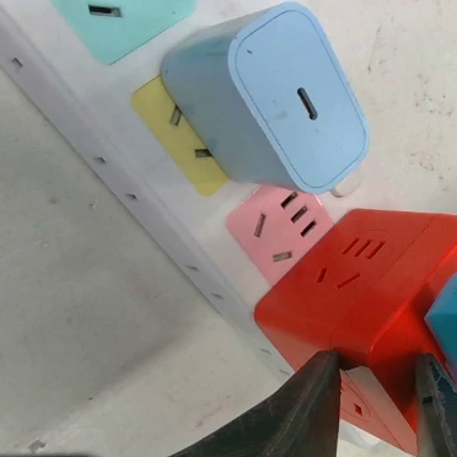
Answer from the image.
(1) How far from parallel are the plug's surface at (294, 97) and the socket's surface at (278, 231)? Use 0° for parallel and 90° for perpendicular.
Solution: 4 deg.
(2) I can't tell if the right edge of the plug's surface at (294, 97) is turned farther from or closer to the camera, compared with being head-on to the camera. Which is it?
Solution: Farther.
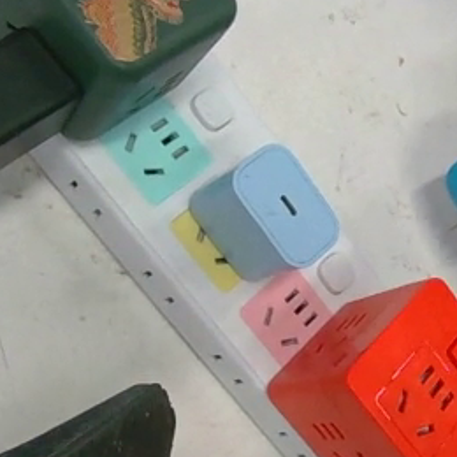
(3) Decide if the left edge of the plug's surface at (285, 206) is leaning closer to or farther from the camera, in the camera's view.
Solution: Closer.
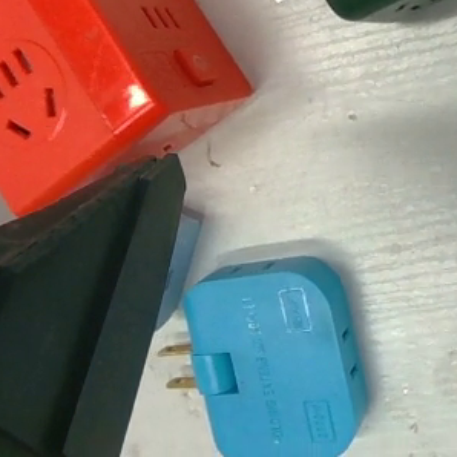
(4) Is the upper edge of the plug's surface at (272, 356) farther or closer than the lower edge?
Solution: Closer.
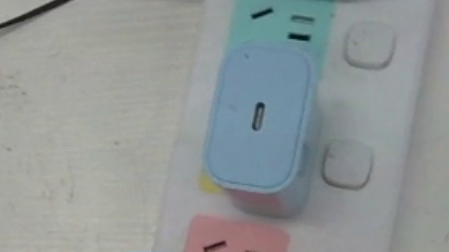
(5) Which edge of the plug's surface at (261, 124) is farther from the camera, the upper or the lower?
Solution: Upper.
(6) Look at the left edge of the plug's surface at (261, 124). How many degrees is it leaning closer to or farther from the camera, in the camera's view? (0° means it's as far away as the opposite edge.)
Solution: 3 deg farther.
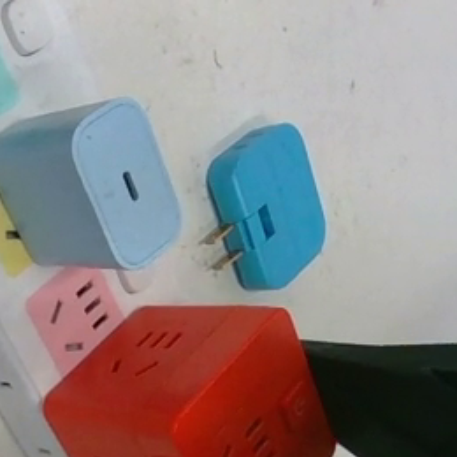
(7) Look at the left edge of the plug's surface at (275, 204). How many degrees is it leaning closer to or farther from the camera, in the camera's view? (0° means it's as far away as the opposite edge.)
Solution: 52 deg closer.
